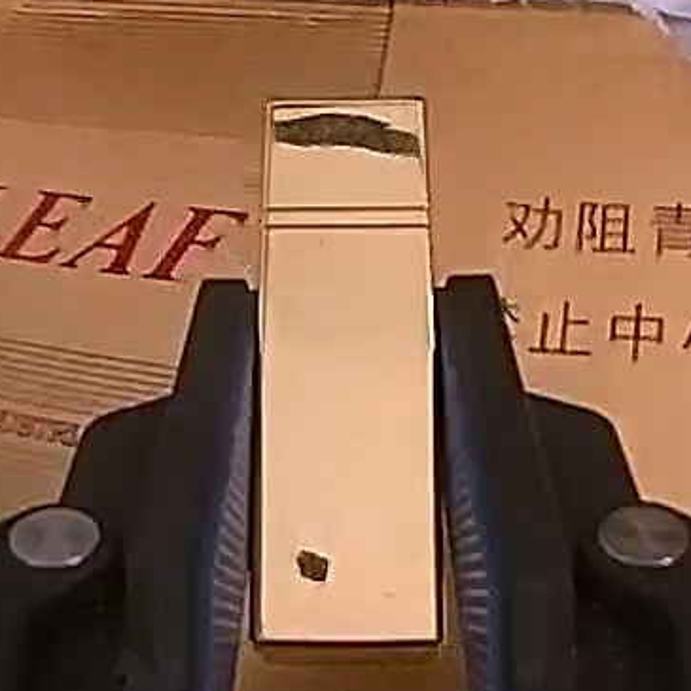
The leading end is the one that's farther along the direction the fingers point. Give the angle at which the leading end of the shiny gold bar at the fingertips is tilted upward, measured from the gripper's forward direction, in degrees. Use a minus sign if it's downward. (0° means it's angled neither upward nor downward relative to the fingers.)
39
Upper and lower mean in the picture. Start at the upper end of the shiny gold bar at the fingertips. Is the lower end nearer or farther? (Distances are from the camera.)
Nearer.
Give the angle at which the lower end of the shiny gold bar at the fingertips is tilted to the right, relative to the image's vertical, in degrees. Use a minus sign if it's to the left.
0
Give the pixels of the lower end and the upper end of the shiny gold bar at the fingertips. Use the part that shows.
(343,646) and (344,101)
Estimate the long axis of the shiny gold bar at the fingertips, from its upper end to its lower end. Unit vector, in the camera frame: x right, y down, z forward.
[0.00, 0.94, -0.33]
